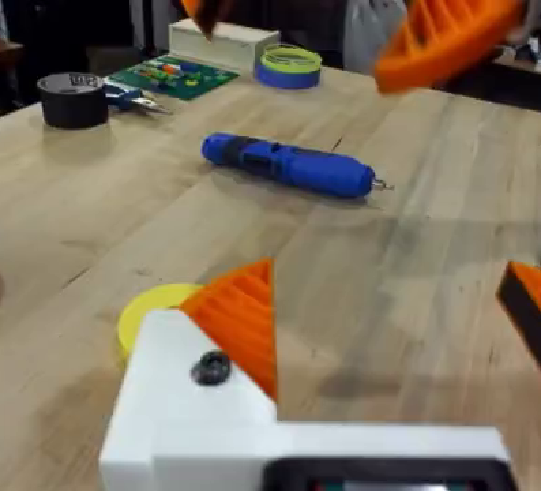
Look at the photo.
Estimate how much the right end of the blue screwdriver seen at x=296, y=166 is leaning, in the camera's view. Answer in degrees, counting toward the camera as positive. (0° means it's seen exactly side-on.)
17
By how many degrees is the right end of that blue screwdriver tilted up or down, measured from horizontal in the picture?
13° down
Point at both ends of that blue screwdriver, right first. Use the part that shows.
x=390, y=188 and x=202, y=144
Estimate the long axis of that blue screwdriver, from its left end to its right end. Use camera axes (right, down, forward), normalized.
x=0.92, y=0.27, z=-0.29
